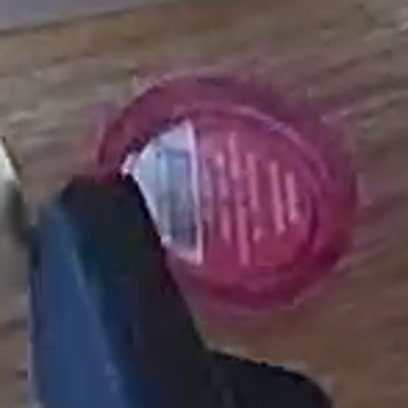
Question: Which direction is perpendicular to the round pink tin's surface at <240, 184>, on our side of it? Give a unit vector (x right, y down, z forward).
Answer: (0.26, -0.55, -0.79)

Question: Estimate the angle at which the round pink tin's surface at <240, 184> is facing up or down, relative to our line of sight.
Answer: 36° up

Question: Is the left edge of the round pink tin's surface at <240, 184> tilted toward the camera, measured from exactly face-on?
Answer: yes

